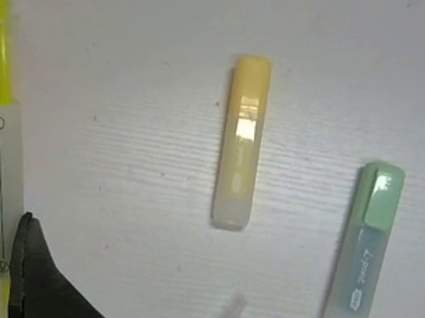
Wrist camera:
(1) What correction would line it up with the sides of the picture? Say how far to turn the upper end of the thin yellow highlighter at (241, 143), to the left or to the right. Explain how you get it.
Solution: Ends: upper (253, 56); lower (229, 229)
Result: turn it to the left by 8 deg
